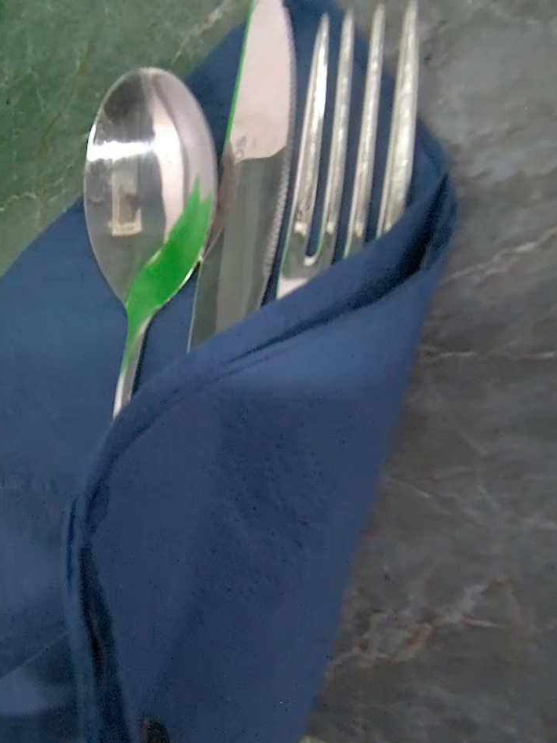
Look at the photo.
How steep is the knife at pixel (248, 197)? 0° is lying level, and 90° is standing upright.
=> 0°.
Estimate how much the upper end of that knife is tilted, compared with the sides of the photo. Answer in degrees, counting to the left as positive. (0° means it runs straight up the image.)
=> -10
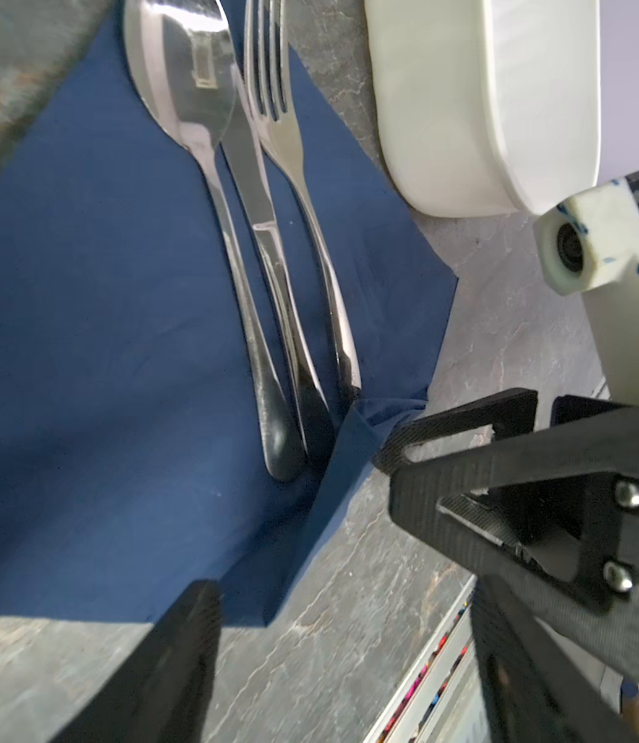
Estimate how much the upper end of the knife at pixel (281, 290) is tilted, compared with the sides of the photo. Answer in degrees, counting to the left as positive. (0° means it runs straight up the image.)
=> 15
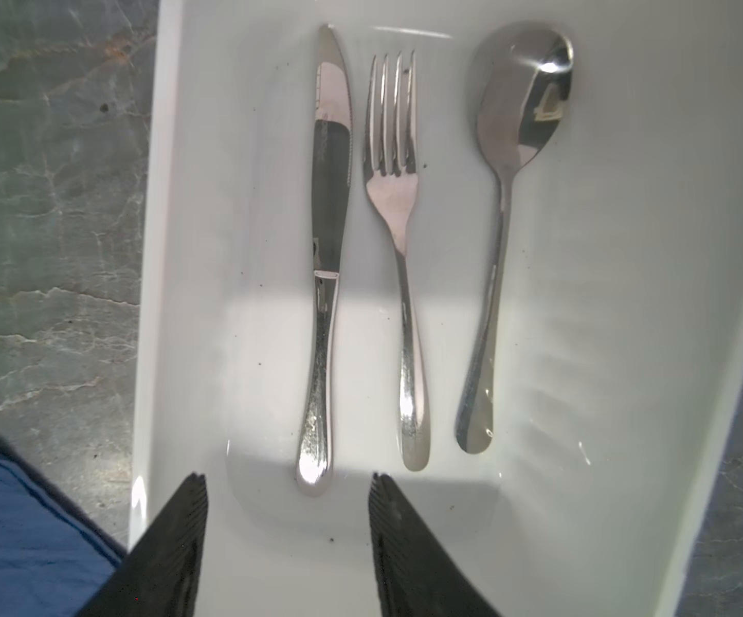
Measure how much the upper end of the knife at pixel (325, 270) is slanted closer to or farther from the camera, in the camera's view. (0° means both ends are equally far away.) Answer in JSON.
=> {"direction": "closer", "degrees": 5}
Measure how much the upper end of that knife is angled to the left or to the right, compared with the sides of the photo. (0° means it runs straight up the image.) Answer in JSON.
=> {"direction": "right", "degrees": 3}
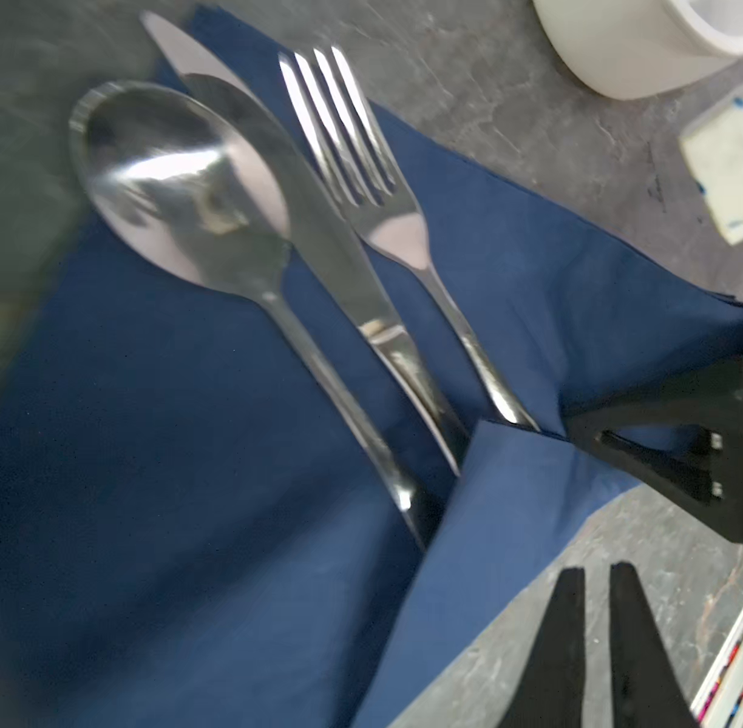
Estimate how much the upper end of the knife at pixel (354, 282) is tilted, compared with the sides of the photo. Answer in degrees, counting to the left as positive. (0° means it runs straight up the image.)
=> 32
